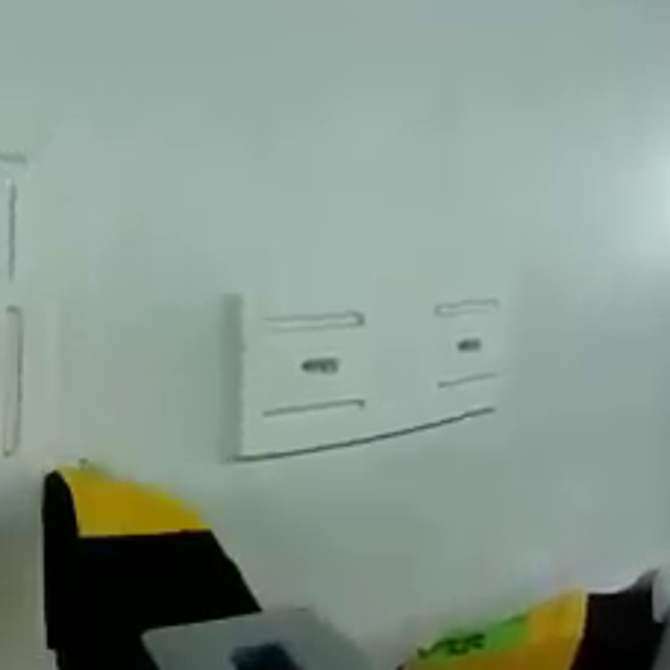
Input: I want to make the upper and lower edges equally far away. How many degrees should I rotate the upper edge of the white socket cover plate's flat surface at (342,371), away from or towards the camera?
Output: 0°
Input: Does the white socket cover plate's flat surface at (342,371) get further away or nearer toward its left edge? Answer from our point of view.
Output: nearer
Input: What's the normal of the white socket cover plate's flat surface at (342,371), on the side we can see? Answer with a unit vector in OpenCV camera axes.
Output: [0.59, -0.06, -0.80]
